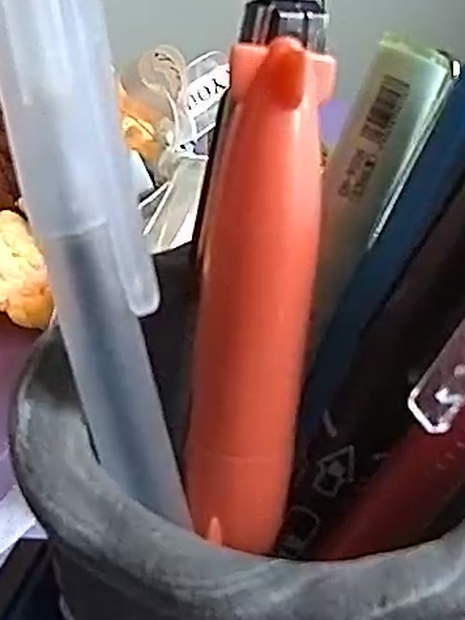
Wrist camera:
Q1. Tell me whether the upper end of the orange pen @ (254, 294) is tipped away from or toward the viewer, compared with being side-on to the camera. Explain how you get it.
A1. Ends: upper (280, 37); lower (231, 551)
Axis, lower to upper (right, down, forward): [0.08, -0.94, -0.34]
Result: toward

